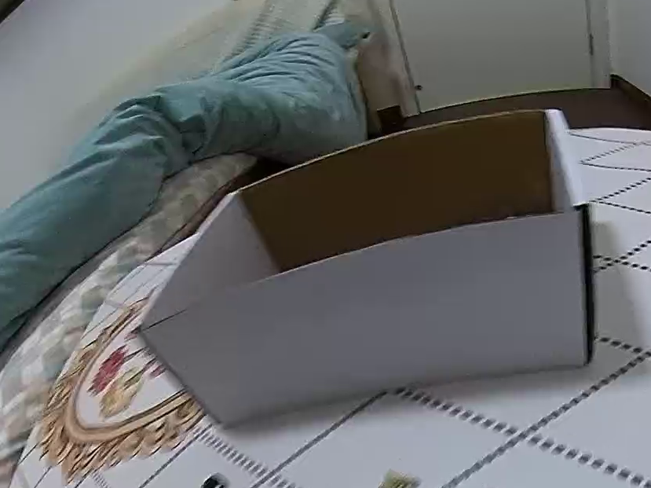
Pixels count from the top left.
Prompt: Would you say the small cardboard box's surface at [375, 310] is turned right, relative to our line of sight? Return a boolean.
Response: False

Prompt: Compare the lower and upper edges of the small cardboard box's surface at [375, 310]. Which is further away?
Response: The lower edge.

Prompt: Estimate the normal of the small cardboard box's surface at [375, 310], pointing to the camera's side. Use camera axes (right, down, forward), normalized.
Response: x=-0.21, y=0.54, z=-0.81

